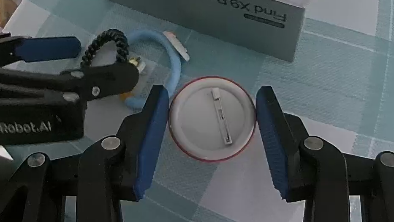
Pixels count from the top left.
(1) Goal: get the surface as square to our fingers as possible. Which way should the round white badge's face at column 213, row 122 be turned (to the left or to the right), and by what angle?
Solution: turn it to the left by 2°
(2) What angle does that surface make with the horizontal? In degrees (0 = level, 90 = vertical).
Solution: 13°
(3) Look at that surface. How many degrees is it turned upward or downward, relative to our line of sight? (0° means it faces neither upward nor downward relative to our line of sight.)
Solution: upward by 4°
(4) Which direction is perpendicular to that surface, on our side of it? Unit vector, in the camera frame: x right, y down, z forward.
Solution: (-0.03, -0.12, -0.99)
